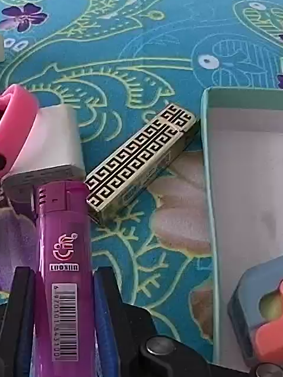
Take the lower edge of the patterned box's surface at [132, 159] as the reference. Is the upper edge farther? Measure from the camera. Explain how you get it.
Normal (right, down, forward): (-0.03, -0.58, -0.82)
Result: Yes.
